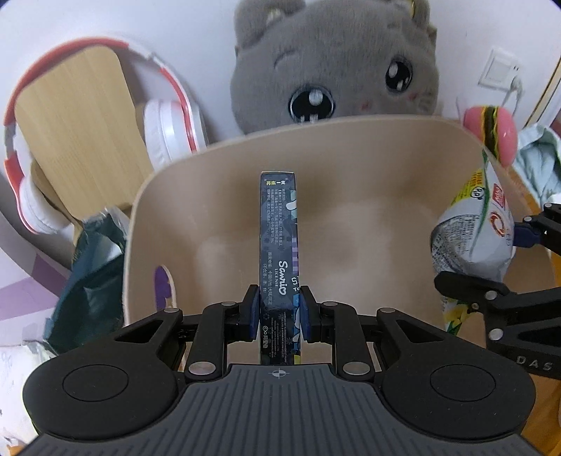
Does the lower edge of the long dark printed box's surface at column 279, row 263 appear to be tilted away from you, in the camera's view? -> No.
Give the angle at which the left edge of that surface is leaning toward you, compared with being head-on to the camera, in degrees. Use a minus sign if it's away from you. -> 1
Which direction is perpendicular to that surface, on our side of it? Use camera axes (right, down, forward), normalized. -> (0.02, -0.34, -0.94)
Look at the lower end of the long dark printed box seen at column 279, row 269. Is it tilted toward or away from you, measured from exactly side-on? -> Toward.
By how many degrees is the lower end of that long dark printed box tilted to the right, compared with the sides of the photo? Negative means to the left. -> 1
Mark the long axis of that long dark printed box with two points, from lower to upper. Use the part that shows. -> column 281, row 365 and column 278, row 172
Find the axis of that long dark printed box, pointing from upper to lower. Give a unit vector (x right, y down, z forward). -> (0.02, 0.94, -0.35)
